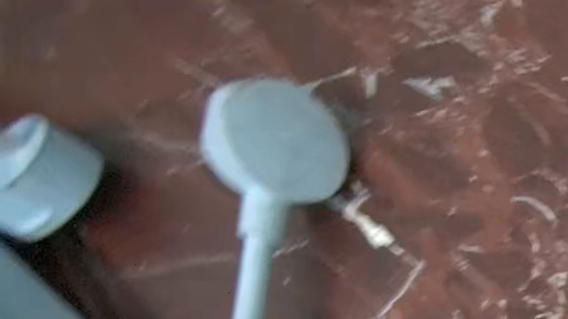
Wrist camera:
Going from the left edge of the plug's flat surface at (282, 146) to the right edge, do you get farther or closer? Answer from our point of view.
Farther
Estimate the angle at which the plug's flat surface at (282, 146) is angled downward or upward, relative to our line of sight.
Up by 8 deg
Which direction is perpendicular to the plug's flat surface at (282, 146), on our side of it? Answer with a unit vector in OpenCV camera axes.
[0.39, -0.12, -0.91]
